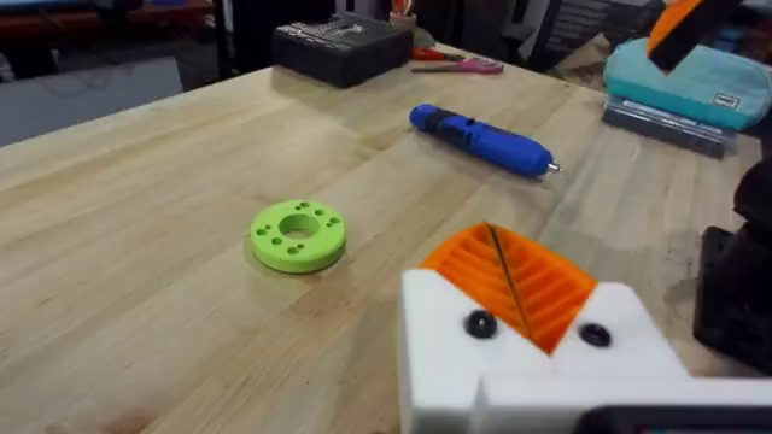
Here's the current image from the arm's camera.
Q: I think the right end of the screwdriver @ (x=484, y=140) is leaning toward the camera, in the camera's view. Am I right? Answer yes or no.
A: yes
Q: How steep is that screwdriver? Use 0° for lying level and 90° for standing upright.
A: 0 degrees
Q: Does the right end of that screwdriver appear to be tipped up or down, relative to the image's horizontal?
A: down
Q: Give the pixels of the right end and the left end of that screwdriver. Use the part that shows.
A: (x=561, y=172) and (x=411, y=110)
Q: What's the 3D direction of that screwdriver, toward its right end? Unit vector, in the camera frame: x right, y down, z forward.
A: x=0.79, y=0.44, z=-0.43
